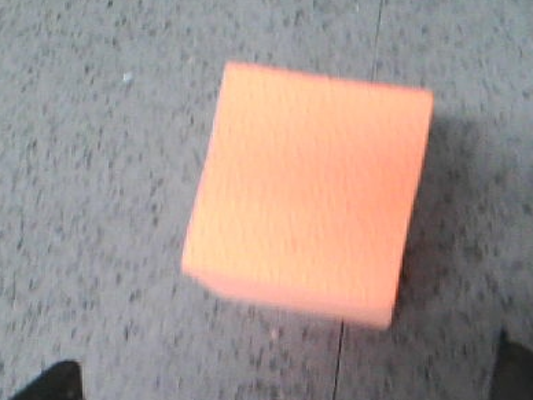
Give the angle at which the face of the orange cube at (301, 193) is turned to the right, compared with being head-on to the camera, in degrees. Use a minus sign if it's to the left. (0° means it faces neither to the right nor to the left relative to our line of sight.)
-4
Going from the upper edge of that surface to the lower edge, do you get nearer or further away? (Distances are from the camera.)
nearer
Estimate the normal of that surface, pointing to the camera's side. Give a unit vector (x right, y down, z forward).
[-0.11, -0.28, -0.95]
